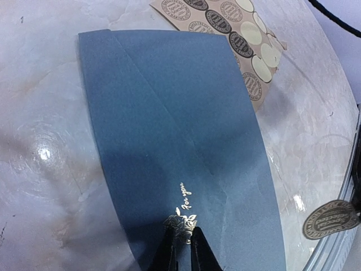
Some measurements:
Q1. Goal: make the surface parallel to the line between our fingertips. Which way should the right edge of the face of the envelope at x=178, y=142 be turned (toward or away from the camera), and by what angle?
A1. Turn it 27° toward the camera

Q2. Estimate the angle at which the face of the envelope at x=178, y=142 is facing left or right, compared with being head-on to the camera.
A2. 26° right

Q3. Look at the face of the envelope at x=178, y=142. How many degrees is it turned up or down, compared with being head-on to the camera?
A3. 10° up

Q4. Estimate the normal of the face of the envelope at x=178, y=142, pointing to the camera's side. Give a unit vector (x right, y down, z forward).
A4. [0.45, -0.19, -0.87]

